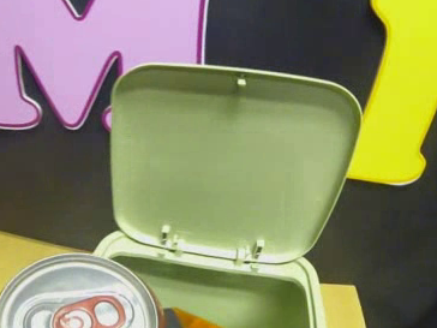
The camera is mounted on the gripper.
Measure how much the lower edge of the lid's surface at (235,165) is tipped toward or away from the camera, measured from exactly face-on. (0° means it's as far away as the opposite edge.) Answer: Away by 29 deg
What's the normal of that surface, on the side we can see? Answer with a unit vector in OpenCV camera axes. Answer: [-0.11, 0.48, -0.87]
